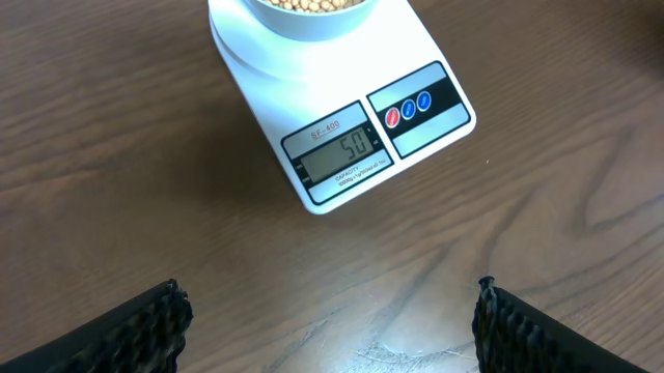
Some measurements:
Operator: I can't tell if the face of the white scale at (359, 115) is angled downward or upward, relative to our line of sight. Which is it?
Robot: Upward
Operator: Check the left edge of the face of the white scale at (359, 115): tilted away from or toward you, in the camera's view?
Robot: Toward me
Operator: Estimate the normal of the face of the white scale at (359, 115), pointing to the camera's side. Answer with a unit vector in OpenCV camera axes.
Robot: x=0.11, y=-0.09, z=-0.99
